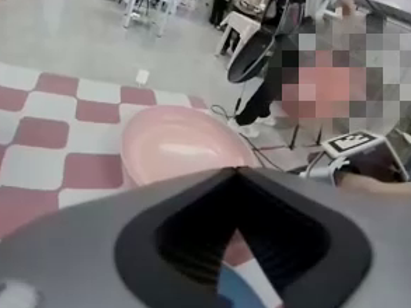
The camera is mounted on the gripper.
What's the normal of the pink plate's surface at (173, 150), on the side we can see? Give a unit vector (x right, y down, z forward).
[0.36, -0.65, -0.67]
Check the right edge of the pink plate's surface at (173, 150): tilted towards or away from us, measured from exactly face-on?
Away from us
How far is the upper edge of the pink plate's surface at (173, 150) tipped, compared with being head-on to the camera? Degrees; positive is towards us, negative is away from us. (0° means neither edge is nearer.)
-43
